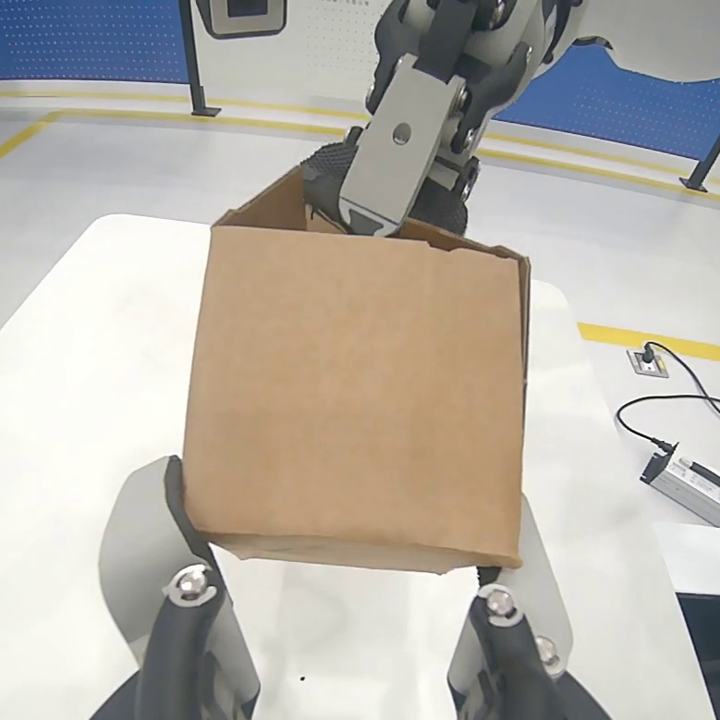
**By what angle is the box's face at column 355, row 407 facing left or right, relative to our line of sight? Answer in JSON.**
{"direction": "none", "degrees": 0}

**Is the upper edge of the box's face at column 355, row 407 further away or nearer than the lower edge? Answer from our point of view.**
Further away.

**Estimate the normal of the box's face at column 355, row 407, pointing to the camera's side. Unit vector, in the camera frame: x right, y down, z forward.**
x=0.01, y=-0.41, z=-0.91

